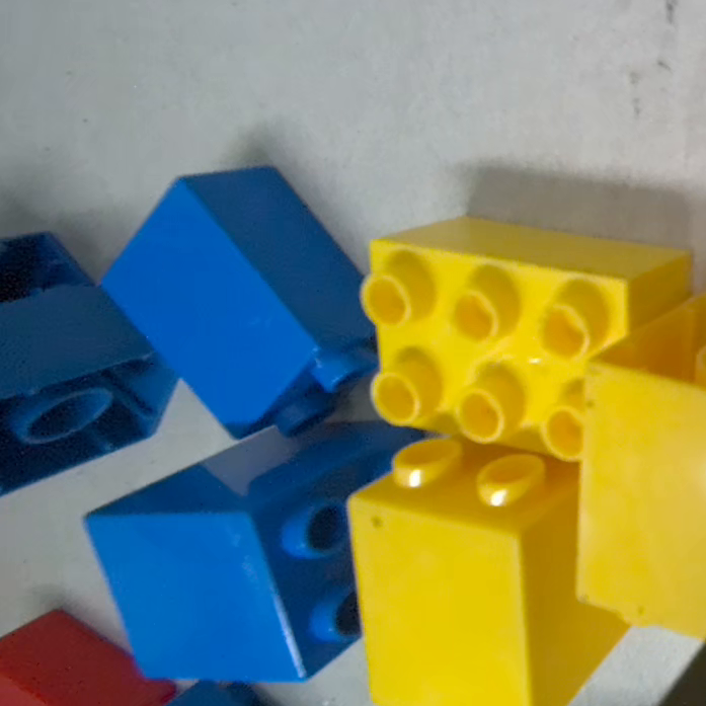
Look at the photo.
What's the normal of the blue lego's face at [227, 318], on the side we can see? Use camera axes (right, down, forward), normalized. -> (-0.75, 0.32, -0.59)
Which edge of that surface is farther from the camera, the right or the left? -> Left.
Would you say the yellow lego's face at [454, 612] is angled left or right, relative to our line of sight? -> Left.
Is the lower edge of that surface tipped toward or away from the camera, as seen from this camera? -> Away.
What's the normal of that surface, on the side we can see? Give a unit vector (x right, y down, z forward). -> (-0.75, 0.32, -0.59)
